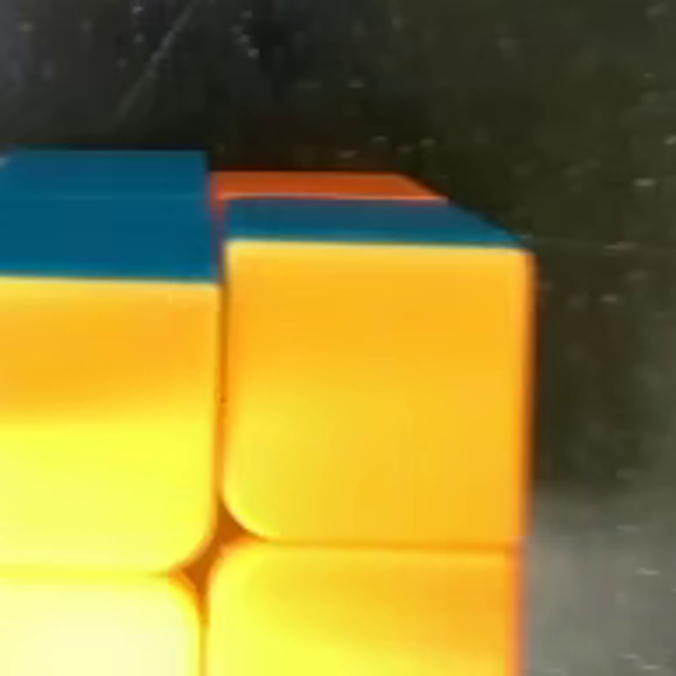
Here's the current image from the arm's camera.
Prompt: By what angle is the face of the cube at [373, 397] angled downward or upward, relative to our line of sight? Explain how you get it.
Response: Normal (right, down, forward): (0.13, 0.24, -0.96)
Result: Down by 17°.

